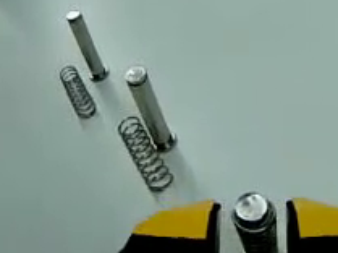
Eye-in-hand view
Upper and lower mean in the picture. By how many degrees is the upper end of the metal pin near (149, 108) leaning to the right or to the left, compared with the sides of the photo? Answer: 23° to the left.
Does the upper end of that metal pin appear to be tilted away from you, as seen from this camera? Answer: No.
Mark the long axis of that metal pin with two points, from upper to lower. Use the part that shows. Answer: (131, 67) and (167, 149)
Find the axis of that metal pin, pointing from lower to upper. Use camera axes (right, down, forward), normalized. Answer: (-0.25, -0.61, -0.76)
